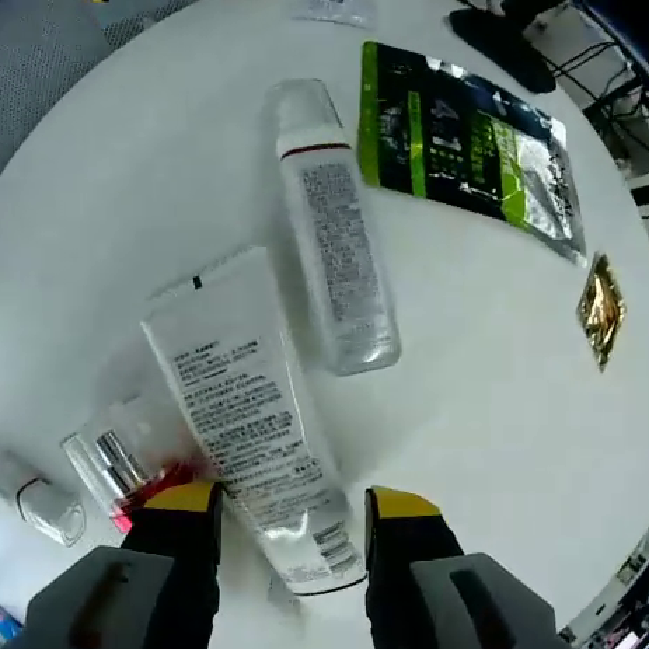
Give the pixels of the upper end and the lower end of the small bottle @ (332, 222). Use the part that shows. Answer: (292, 79) and (360, 372)
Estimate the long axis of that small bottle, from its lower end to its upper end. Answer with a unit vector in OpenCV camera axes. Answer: x=-0.17, y=-0.99, z=0.00
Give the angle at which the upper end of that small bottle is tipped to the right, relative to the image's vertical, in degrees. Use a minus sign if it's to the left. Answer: -13
